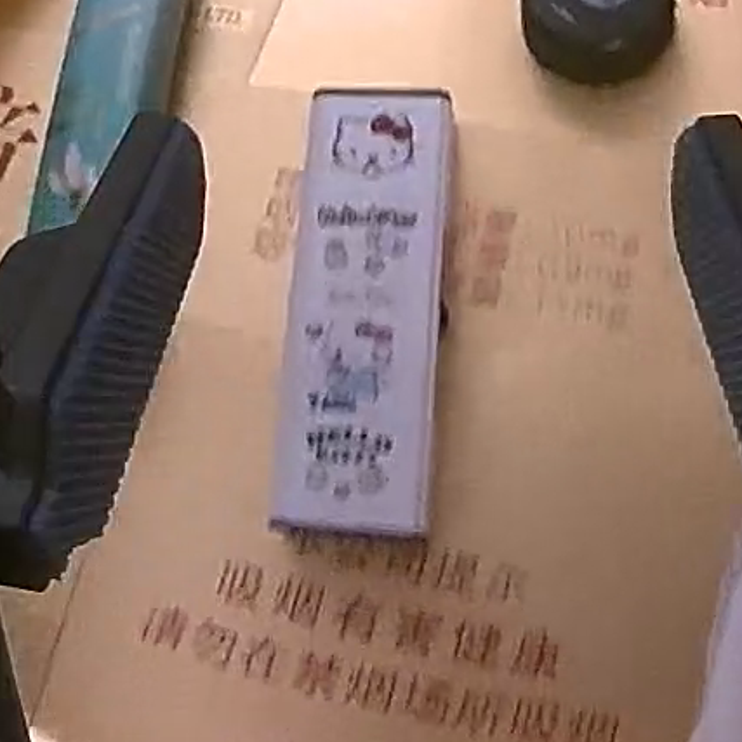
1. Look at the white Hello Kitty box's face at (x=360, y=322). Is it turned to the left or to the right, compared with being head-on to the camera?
Left.
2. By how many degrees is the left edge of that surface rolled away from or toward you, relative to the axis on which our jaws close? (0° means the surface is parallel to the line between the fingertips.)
7 deg away.
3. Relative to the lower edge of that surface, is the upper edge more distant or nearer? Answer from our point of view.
More distant.
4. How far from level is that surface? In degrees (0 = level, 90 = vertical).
4 deg.
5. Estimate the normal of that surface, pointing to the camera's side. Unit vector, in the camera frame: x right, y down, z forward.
[-0.18, -0.19, -0.97]
